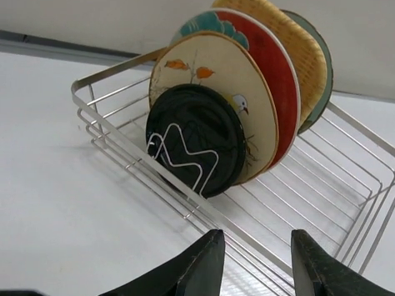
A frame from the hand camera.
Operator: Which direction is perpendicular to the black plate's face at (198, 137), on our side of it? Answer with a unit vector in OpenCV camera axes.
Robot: x=-0.56, y=0.21, z=-0.80
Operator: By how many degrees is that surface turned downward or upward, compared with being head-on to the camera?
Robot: Downward by 13°.
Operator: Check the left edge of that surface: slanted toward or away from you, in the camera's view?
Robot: Away from me.
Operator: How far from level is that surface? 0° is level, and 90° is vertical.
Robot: 70°.
